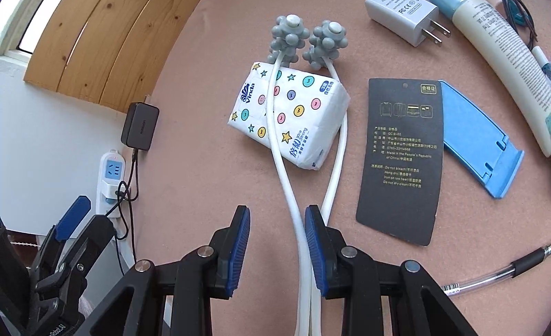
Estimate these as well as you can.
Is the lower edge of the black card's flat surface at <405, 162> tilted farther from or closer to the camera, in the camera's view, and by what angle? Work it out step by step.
Normal (right, down, forward): x=-0.57, y=-0.12, z=-0.81
Result: Closer by 8°
